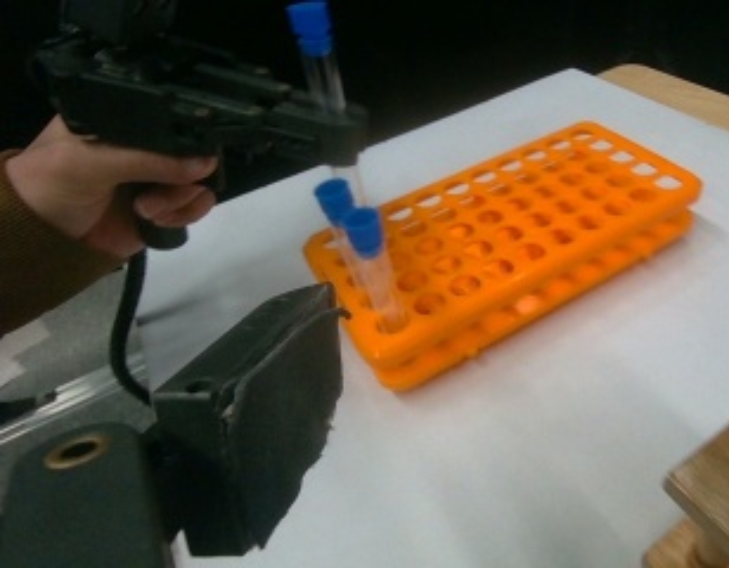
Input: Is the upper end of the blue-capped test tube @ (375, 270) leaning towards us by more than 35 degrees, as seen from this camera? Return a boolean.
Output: true
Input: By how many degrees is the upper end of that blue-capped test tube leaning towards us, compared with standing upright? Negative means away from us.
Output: 6
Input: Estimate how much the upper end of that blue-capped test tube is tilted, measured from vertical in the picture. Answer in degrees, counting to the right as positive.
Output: -16
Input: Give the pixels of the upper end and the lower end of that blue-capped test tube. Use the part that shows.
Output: (357, 208) and (393, 331)
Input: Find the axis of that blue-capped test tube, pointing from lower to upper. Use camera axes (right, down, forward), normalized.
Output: x=-0.21, y=-0.67, z=-0.71
